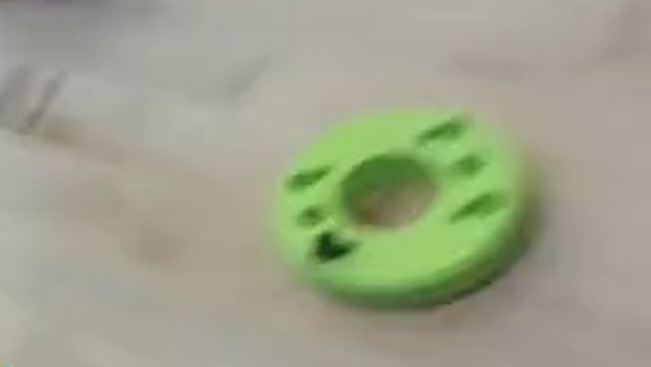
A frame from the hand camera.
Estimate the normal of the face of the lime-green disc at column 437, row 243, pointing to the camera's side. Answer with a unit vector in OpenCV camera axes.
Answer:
(-0.26, -0.56, -0.79)
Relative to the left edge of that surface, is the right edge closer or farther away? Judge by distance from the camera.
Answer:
Closer.
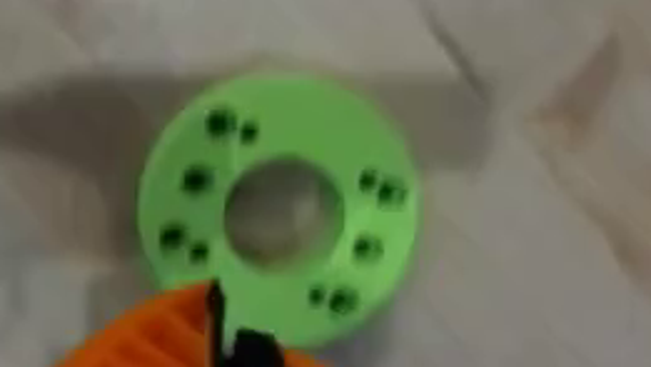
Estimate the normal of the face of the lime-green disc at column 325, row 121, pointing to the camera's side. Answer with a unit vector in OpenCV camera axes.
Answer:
(0.23, 0.07, -0.97)
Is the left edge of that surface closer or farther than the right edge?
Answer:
Closer.
